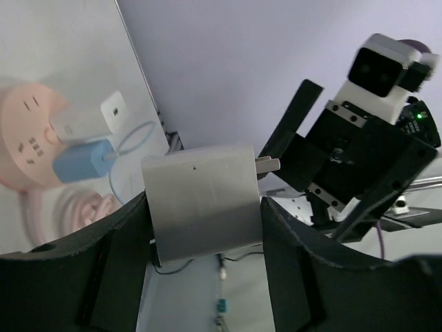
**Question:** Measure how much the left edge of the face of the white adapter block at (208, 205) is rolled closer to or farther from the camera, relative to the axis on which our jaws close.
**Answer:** closer to the camera by 9 degrees

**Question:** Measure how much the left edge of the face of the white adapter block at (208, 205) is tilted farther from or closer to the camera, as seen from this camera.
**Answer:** closer to the camera by 6 degrees

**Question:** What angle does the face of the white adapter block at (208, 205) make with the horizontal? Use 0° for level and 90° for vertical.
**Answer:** 74 degrees

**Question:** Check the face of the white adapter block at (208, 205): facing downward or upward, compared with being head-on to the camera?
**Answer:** downward

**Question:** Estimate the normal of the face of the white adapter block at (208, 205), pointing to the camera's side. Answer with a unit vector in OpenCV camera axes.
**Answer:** [0.15, 0.11, -0.98]

